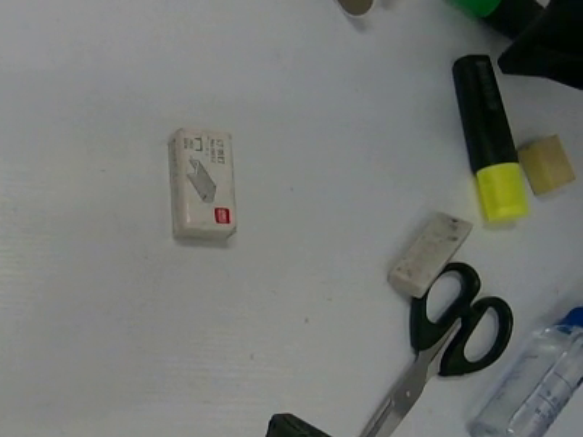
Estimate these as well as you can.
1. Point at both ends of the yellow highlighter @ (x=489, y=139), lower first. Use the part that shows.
(x=509, y=221) and (x=468, y=54)
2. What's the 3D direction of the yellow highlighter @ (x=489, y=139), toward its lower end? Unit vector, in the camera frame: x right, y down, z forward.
(0.22, 0.94, -0.26)
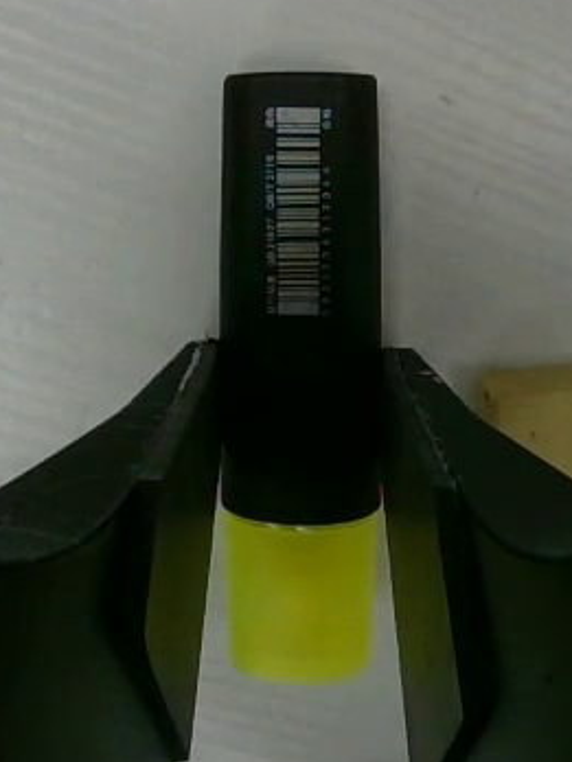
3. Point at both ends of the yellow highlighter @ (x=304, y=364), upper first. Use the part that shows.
(x=306, y=73) and (x=302, y=682)
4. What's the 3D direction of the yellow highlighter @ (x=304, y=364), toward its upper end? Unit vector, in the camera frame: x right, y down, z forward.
(0.00, -0.95, -0.31)
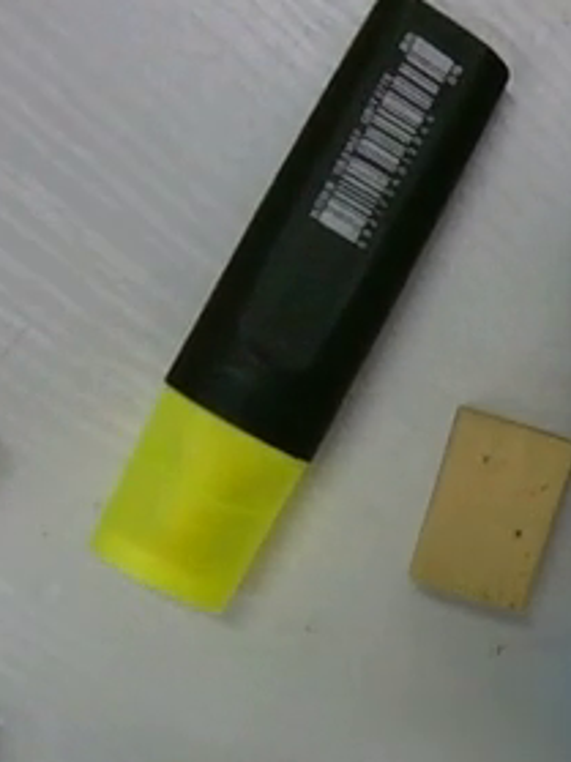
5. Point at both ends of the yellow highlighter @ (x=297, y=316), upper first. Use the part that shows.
(x=455, y=22) and (x=153, y=588)
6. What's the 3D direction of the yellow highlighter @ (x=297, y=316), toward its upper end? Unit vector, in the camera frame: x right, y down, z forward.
(0.48, -0.87, -0.07)
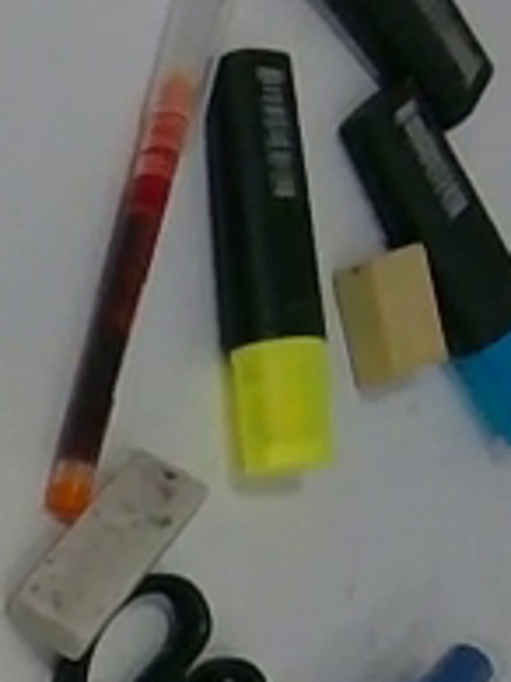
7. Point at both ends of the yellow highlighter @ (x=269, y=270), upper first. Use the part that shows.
(x=239, y=50) and (x=297, y=474)
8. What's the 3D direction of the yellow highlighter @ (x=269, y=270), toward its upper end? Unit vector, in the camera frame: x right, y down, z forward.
(-0.20, -0.96, 0.17)
